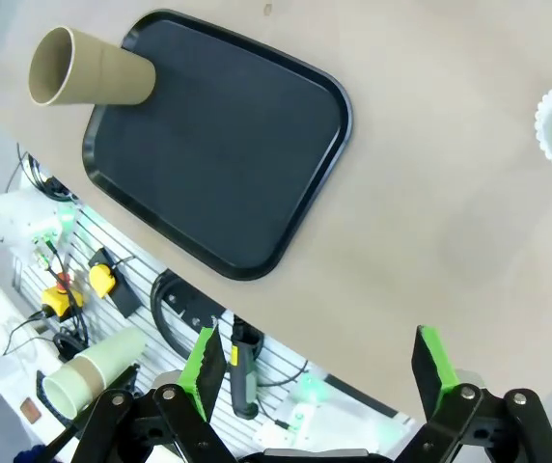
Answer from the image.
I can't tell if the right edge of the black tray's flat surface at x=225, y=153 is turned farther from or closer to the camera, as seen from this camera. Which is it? Closer.
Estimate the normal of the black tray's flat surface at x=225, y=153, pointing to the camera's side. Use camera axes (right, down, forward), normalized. x=-0.29, y=0.21, z=-0.93
